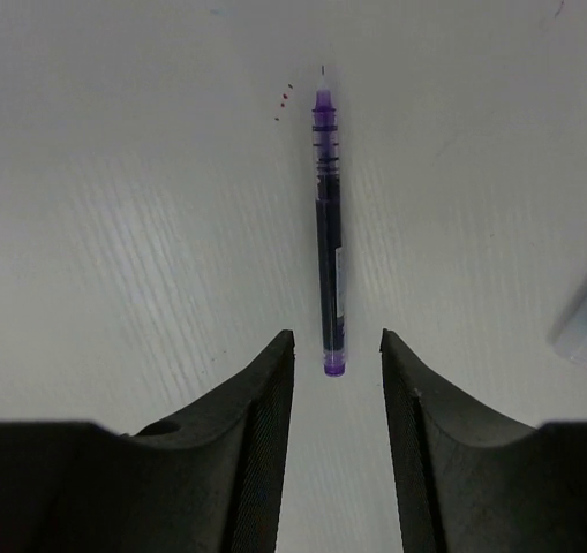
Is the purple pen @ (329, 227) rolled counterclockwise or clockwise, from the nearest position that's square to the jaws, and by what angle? 1 degree counterclockwise
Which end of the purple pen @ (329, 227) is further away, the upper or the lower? the lower end
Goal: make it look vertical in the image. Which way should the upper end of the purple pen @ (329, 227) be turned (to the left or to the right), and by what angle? turn it 2 degrees to the right
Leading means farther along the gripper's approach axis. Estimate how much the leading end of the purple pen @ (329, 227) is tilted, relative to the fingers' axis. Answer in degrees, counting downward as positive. -60
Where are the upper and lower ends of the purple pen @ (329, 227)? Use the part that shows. (324, 67) and (334, 376)
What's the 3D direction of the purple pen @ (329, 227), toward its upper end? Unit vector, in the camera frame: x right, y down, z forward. (-0.06, -0.95, -0.32)
